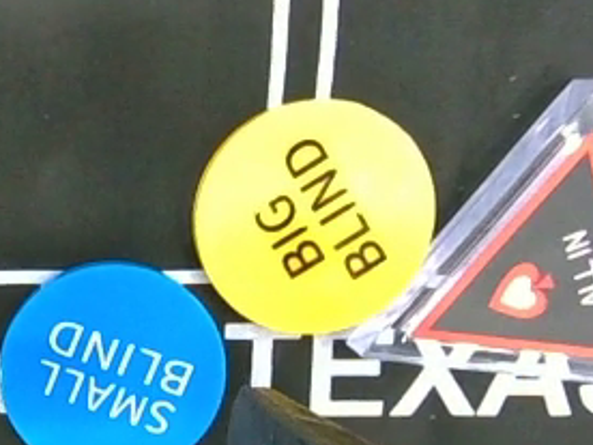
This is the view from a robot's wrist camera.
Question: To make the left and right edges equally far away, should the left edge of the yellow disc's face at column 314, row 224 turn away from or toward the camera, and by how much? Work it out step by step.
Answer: Normal (right, down, forward): [0.27, 0.13, -0.95]
Result: Turn it away from the camera by 17°

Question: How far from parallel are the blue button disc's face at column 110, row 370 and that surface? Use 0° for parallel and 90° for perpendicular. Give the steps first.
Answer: Normal (right, down, forward): [0.30, 0.15, -0.94]
Other normal: [0.27, 0.13, -0.95]
Result: 2°

